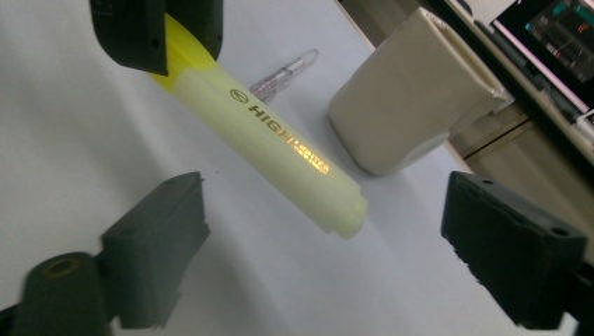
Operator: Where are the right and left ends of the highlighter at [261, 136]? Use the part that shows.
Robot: [361, 228] and [149, 32]
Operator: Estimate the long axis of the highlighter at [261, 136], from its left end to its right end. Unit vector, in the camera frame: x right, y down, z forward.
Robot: (0.73, 0.68, -0.03)
